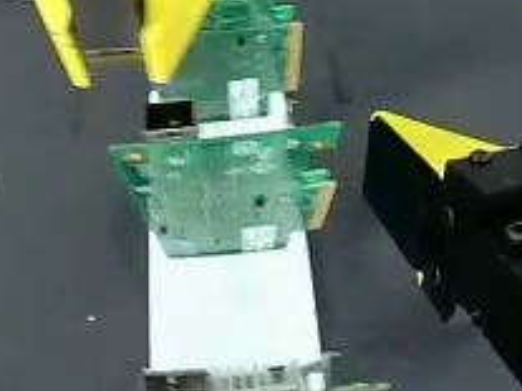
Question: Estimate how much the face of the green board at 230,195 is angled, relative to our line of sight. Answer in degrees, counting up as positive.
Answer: -68

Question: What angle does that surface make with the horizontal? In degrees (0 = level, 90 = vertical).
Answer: 89 degrees

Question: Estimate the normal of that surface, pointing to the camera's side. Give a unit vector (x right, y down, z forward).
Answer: x=0.13, y=0.92, z=-0.37

